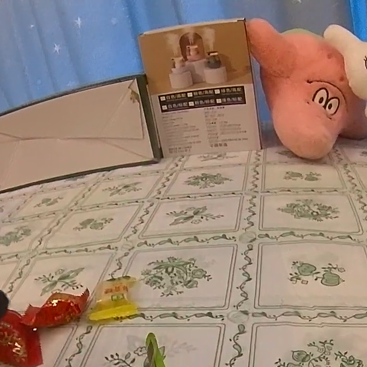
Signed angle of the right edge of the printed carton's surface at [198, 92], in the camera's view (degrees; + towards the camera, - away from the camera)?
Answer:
9
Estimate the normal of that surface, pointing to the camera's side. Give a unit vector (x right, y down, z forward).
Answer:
(-0.18, 0.35, -0.92)
